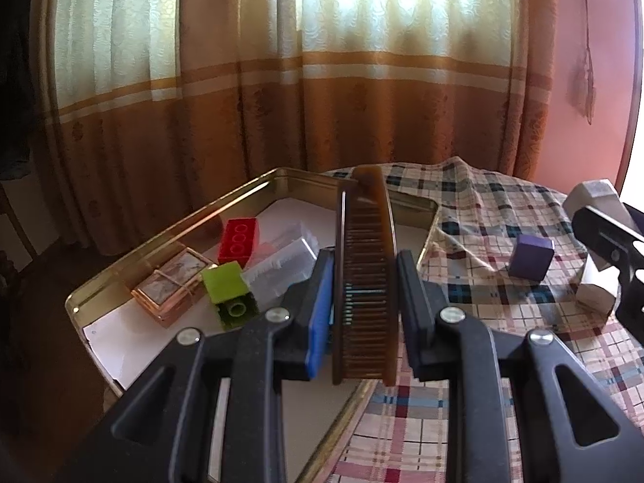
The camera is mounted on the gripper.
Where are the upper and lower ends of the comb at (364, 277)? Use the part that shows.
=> (363, 166) and (365, 386)
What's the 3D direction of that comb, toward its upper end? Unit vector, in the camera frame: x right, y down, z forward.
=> [0.07, -0.88, 0.47]
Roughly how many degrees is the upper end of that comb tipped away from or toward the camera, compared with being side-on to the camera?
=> 25 deg away from the camera
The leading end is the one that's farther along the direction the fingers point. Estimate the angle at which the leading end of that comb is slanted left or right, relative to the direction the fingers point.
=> 0 deg
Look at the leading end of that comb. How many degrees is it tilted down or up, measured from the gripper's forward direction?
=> 35 deg up
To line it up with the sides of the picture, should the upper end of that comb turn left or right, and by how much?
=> 0 deg
